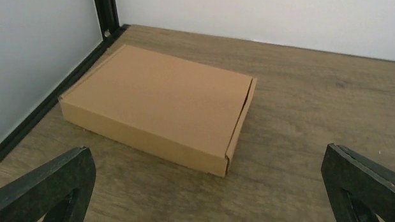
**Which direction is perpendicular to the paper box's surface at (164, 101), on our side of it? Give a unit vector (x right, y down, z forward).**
x=0.04, y=-0.69, z=-0.73

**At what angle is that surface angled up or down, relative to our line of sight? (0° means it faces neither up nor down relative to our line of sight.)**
46° up

